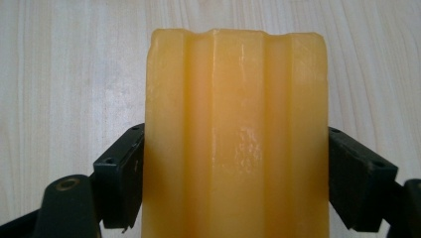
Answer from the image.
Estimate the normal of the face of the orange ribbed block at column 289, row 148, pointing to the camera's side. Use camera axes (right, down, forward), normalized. x=-0.02, y=-0.09, z=-1.00
